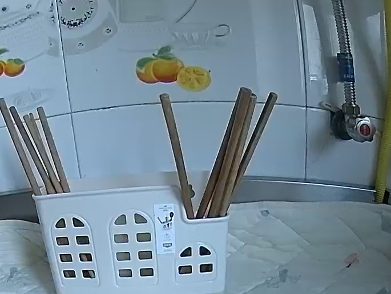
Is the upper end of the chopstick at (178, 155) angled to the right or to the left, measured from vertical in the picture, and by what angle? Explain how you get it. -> Ends: upper (163, 93); lower (190, 219)
Result: Left by 12°.
